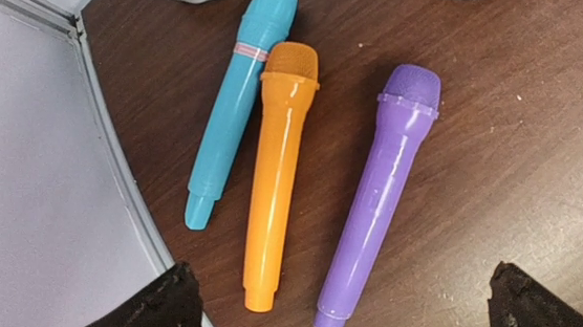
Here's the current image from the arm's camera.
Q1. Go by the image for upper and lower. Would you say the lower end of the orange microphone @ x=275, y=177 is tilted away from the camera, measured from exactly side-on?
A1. yes

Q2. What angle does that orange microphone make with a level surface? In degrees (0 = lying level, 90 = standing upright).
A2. 5 deg

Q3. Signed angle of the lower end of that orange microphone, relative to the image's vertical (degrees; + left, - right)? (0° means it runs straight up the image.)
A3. 9

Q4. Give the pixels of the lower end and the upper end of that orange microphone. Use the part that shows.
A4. x=258, y=312 and x=298, y=43

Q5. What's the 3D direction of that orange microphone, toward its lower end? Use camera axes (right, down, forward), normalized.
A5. x=-0.16, y=0.98, z=0.11

